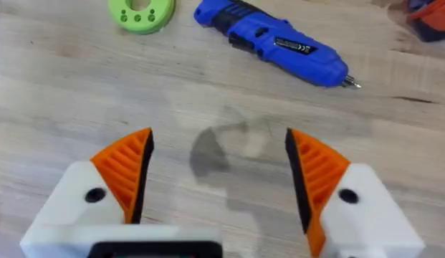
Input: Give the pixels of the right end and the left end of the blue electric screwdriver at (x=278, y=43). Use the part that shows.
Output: (x=361, y=85) and (x=198, y=3)
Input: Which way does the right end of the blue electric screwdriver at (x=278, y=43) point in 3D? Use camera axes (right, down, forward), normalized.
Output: (0.86, 0.49, -0.11)
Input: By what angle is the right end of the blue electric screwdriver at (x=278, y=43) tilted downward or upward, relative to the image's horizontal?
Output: down by 27 degrees
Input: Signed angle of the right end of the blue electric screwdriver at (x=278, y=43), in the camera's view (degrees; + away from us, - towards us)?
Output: -5
